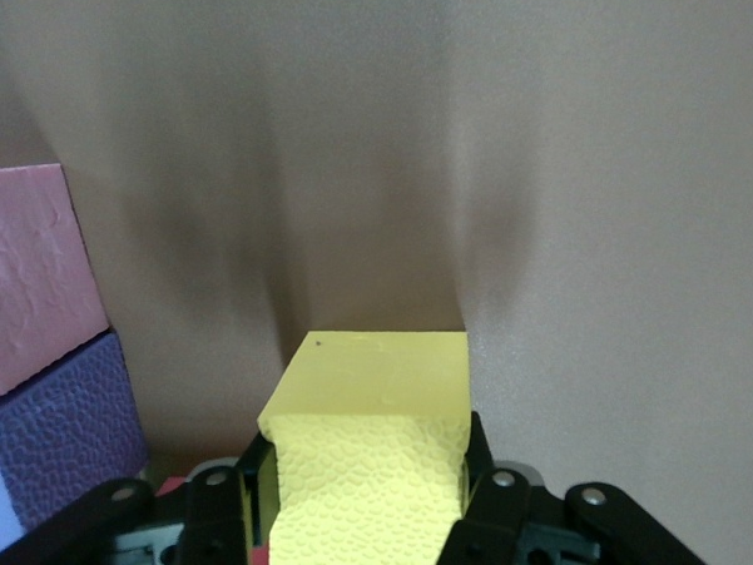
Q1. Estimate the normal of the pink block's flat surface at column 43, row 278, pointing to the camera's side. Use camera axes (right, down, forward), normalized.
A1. x=0.99, y=-0.08, z=-0.13

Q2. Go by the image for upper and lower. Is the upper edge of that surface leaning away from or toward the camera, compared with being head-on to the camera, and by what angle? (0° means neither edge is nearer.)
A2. 7° away from the camera.

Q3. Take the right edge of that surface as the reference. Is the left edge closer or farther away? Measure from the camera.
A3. Closer.

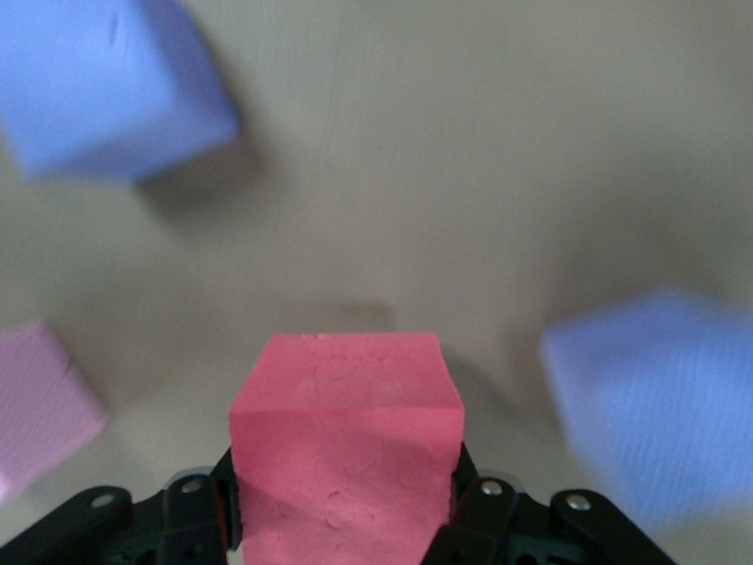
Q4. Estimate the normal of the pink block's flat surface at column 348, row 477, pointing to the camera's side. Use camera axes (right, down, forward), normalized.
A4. x=0.03, y=0.22, z=-0.98

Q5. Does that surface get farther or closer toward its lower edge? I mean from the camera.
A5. Farther.

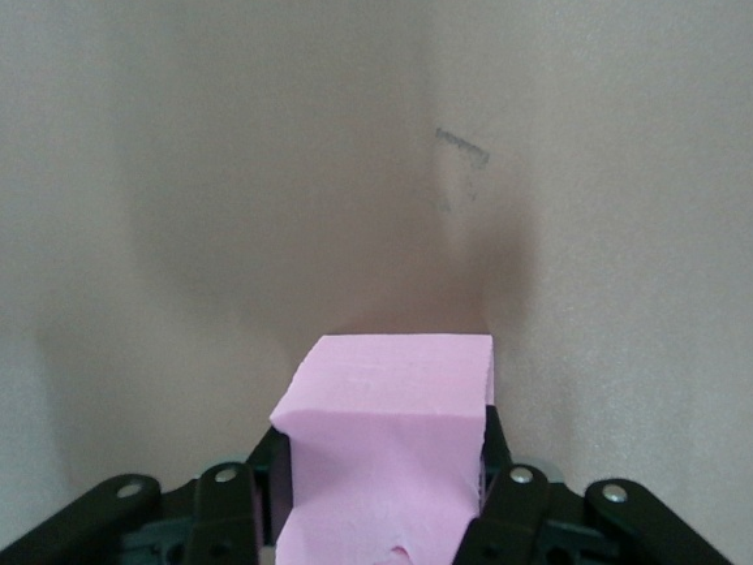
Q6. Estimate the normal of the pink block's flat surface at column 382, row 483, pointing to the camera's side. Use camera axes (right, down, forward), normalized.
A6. x=-0.19, y=0.15, z=-0.97

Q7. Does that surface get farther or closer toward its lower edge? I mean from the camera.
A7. Farther.

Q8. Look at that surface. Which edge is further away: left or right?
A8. The left edge.

